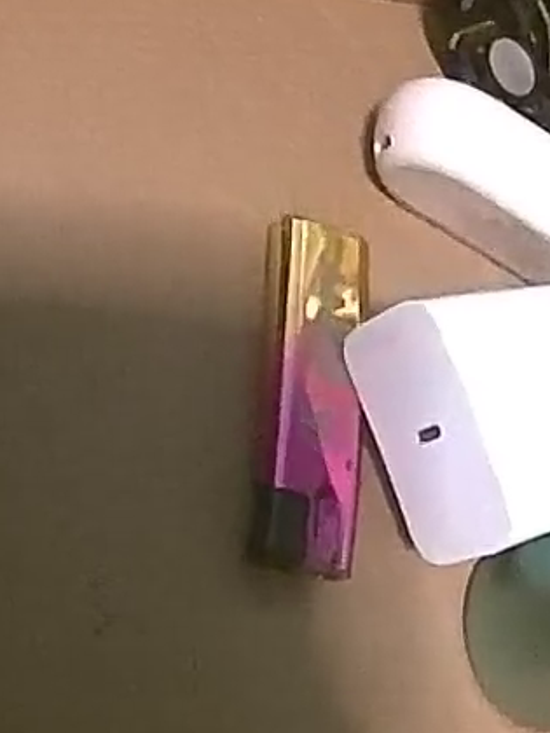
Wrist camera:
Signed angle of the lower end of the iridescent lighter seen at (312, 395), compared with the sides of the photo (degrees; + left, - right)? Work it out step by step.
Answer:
Ends: lower (303, 571); upper (311, 219)
Result: 1
